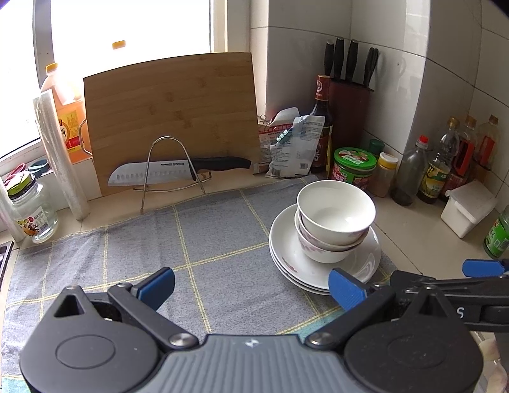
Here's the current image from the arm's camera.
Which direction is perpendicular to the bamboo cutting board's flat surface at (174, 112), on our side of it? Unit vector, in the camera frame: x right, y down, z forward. x=0.37, y=0.28, z=-0.89
